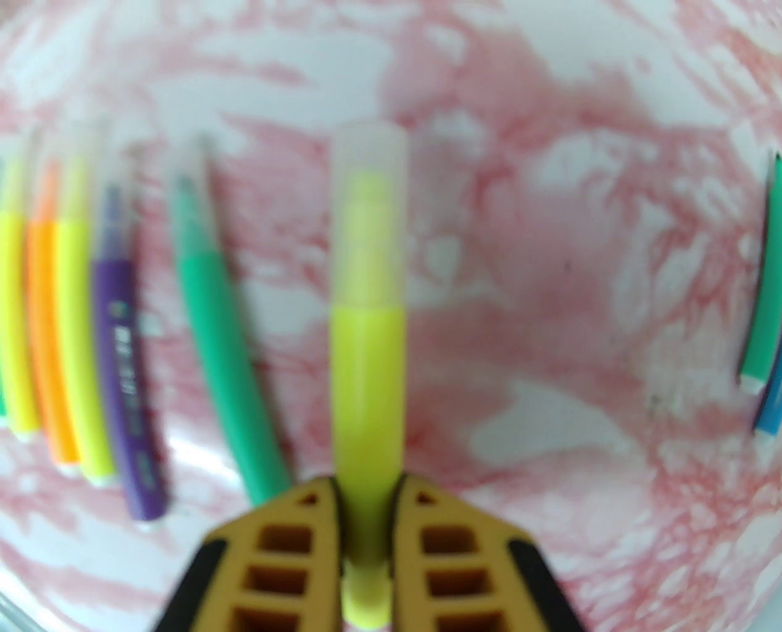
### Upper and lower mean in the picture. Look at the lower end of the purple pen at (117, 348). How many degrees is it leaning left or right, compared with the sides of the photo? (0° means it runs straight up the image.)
6 degrees right

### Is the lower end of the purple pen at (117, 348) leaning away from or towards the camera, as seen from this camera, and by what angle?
4 degrees away from the camera

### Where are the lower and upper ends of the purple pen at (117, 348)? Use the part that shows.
(153, 520) and (115, 171)

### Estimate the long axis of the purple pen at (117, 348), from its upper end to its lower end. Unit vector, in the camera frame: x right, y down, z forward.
[0.08, 1.00, 0.03]

